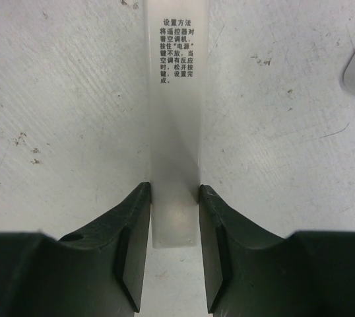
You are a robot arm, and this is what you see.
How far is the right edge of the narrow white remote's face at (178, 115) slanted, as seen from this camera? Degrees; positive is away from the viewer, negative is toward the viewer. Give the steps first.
Normal (right, down, forward): x=0.09, y=0.43, z=-0.90
Result: 5
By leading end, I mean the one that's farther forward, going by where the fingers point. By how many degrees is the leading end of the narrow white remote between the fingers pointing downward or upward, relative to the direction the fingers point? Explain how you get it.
Ends: upper (175, 0); lower (176, 247)
Axis, lower to upper (right, down, forward): x=0.00, y=-0.91, z=-0.42
Fingers: x=0.00, y=-0.76, z=0.64
Result: Up by 65°
